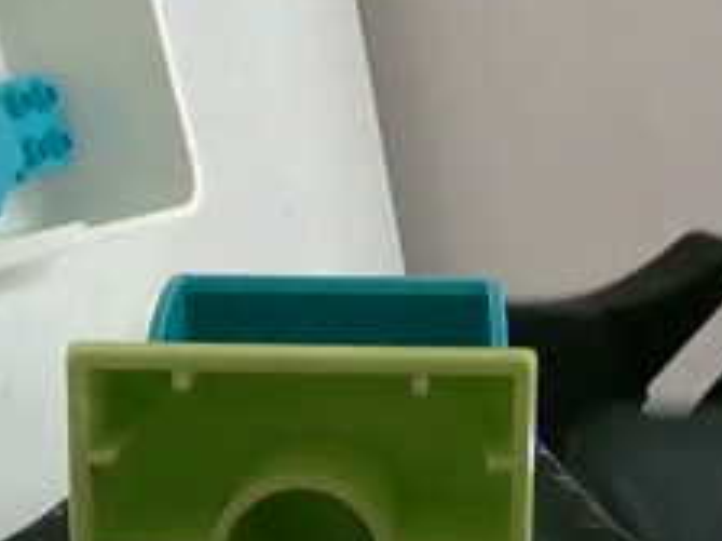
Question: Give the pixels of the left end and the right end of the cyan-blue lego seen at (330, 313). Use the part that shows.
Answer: (150, 311) and (506, 314)

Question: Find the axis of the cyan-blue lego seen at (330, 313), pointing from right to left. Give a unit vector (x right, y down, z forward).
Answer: (-1.00, -0.01, 0.08)

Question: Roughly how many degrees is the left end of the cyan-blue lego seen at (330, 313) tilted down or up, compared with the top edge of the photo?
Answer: 0°

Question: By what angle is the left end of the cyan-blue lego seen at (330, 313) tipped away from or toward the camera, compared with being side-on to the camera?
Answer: away from the camera by 6°

